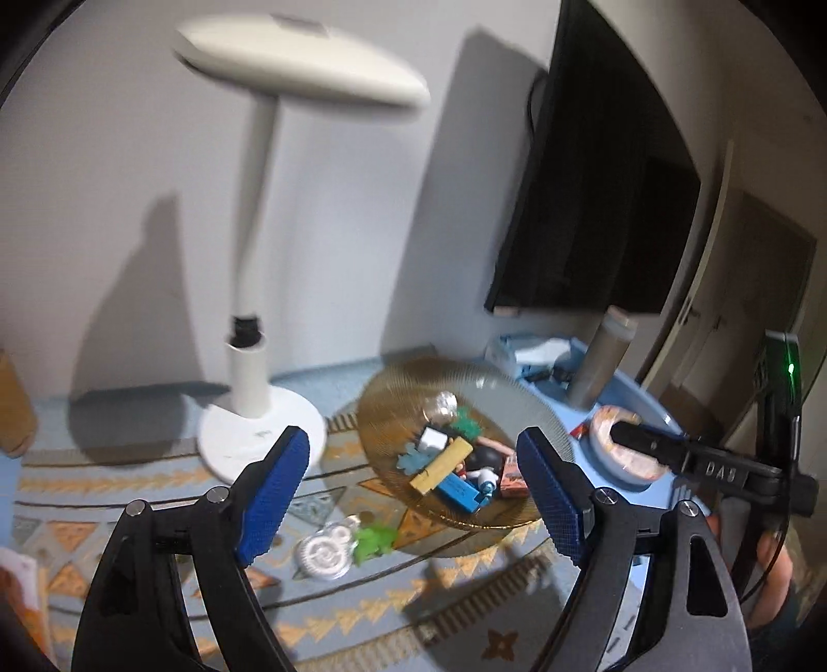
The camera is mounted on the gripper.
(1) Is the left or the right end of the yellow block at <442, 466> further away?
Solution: The right end.
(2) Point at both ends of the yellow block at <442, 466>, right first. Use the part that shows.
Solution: <467, 441> and <416, 490>
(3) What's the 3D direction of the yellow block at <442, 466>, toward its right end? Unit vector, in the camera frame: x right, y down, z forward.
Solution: [0.73, -0.58, 0.36]
